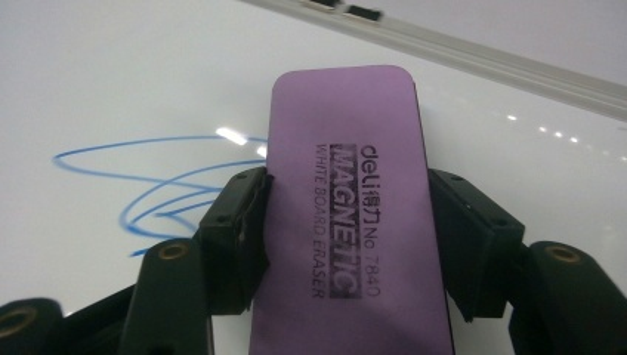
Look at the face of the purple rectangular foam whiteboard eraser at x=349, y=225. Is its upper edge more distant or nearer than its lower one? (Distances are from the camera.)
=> more distant
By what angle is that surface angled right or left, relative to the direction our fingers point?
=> 10 degrees left
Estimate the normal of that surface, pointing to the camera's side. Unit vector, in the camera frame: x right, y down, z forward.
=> (-0.12, -0.35, -0.93)
